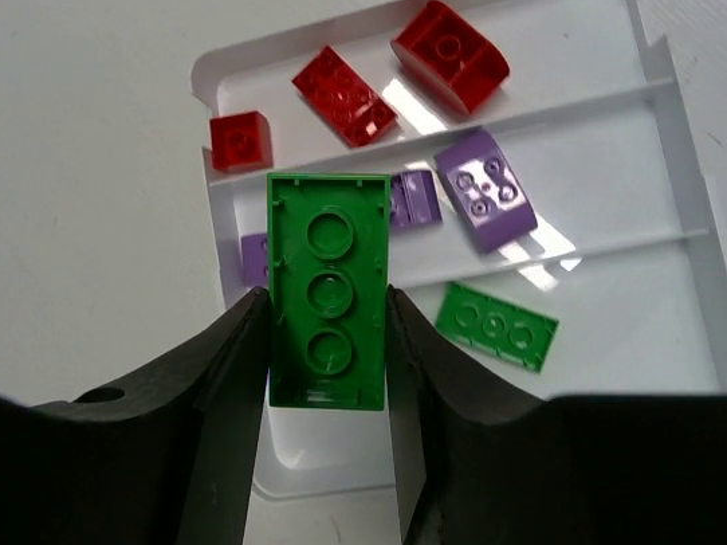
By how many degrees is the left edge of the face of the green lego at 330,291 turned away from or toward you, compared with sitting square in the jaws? 2° away
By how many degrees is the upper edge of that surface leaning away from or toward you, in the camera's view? 5° toward
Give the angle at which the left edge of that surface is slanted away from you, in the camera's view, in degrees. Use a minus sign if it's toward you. 4
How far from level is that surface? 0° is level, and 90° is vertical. 10°
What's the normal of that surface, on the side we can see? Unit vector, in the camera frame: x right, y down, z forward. x=-0.01, y=0.06, z=-1.00
